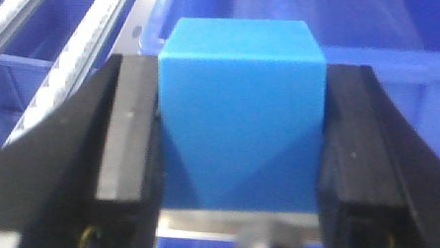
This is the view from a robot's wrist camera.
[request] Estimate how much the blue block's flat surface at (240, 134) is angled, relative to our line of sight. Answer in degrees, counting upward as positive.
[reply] -38
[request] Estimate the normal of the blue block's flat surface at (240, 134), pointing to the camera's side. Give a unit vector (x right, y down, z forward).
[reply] x=-0.01, y=0.60, z=-0.80
